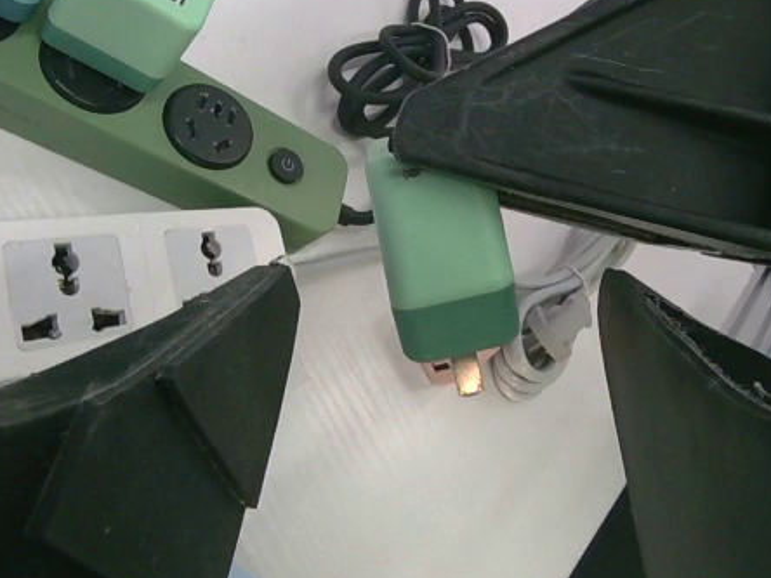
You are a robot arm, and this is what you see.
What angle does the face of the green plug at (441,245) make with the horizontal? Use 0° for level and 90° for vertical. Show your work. Normal (right, down, forward): (-0.10, 0.14, -0.98)
Up: (0.61, -0.25, -0.75)
Result: 50 degrees.
